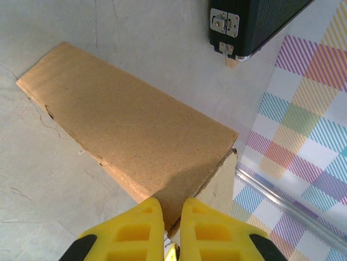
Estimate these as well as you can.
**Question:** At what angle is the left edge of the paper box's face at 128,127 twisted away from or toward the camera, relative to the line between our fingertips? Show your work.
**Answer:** Normal (right, down, forward): (-0.19, -0.49, -0.85)
Line between the fingertips: (1.00, -0.01, 0.01)
Result: 11° away

